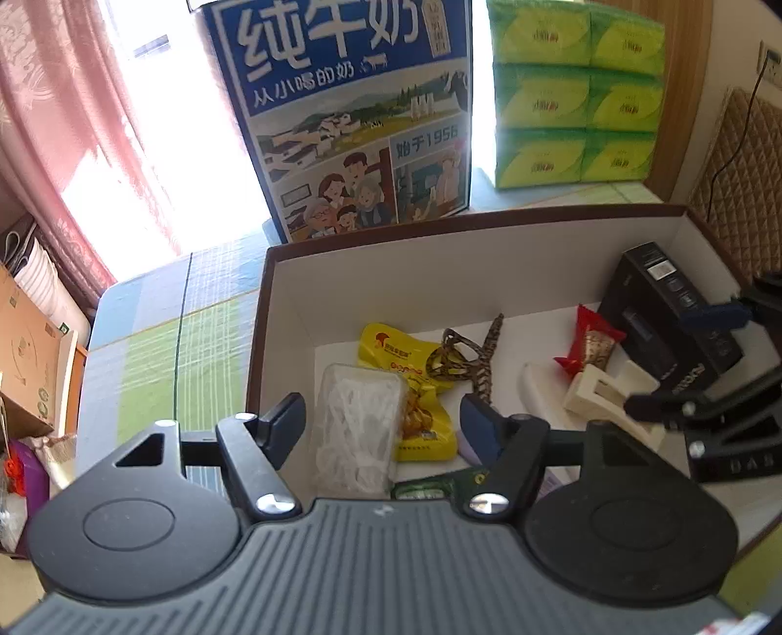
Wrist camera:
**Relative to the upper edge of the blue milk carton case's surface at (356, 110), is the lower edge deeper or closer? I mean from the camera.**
deeper

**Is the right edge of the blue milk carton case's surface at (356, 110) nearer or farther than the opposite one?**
farther

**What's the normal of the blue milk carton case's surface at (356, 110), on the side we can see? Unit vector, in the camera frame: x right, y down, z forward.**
x=0.56, y=0.63, z=-0.54

